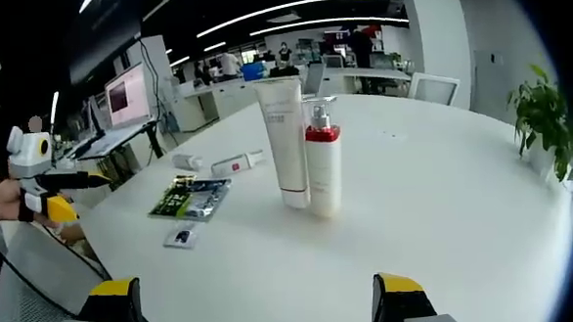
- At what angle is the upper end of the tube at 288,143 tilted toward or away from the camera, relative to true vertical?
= away from the camera by 4°
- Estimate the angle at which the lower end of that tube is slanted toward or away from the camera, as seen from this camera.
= away from the camera by 21°
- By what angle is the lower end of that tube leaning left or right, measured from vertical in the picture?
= right by 9°
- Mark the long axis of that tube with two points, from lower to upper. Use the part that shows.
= 297,209 and 276,78
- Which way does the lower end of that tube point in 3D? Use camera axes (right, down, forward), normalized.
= x=0.14, y=0.91, z=0.40
